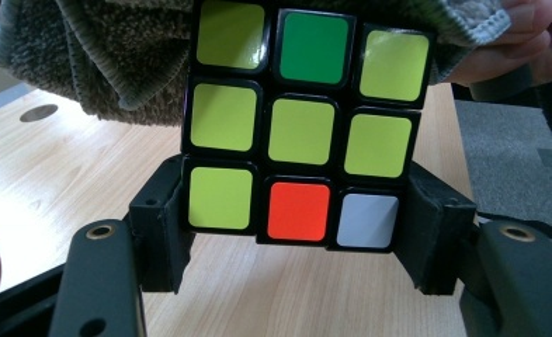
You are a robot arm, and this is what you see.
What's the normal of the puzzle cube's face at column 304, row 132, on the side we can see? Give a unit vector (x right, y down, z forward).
[0.09, 0.25, -0.96]
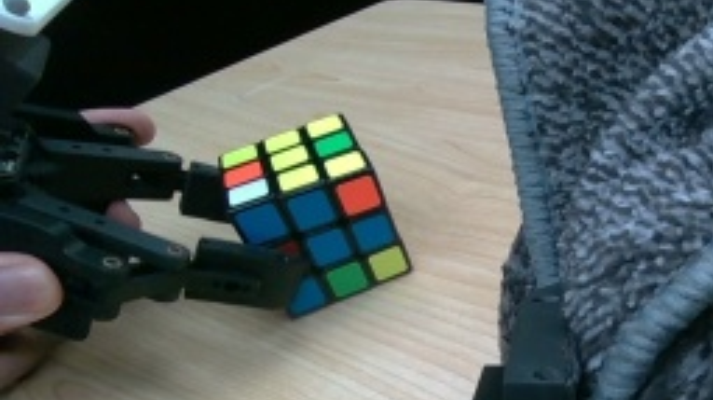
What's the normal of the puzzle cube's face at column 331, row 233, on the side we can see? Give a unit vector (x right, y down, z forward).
[0.20, 0.41, -0.89]
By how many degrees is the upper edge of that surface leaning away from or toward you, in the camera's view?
toward by 28 degrees
